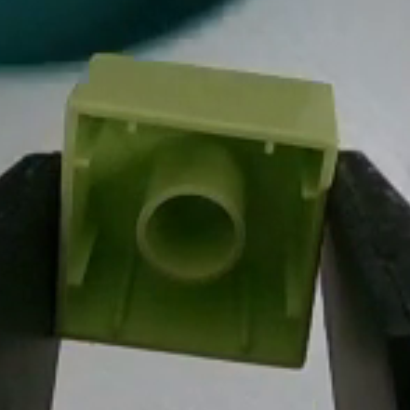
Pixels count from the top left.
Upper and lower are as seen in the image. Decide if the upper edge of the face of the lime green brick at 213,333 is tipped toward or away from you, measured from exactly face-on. Toward
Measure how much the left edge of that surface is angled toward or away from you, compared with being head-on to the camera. Toward by 1 degree
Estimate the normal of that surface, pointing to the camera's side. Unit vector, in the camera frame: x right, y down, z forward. (0.00, 0.35, -0.94)
